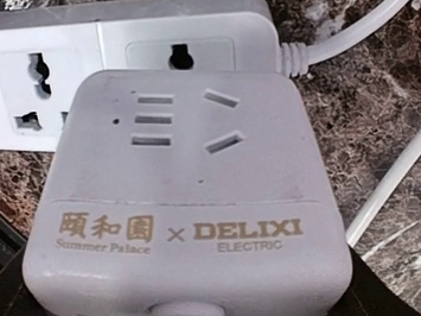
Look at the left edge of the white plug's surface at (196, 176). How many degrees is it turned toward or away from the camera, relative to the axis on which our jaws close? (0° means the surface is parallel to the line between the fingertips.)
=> Toward the camera by 1 deg.
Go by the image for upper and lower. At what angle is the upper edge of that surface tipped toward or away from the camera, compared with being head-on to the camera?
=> Away from the camera by 40 deg.
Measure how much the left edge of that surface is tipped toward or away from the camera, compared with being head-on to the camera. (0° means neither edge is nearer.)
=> Toward the camera by 1 deg.
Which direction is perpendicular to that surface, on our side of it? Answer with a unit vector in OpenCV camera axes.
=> x=0.04, y=-0.67, z=-0.74
